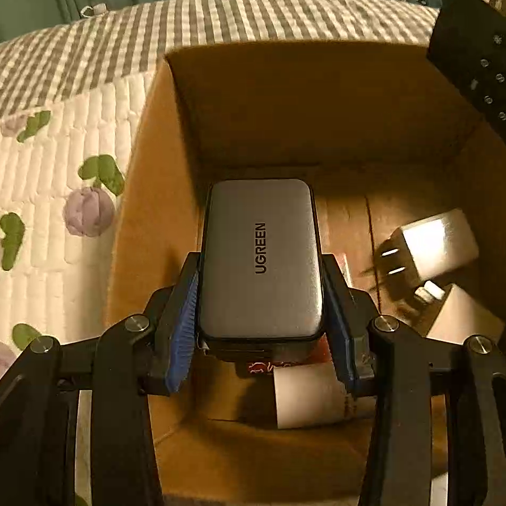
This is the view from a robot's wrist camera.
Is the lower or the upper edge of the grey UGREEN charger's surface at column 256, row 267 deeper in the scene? The upper edge.
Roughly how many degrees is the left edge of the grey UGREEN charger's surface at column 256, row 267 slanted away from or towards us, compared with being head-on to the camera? 3° away from us.
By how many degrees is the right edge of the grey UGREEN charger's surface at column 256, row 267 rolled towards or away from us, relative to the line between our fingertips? 3° towards us.
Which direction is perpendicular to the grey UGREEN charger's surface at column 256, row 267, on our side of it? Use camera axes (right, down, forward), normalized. x=-0.05, y=-0.42, z=-0.91
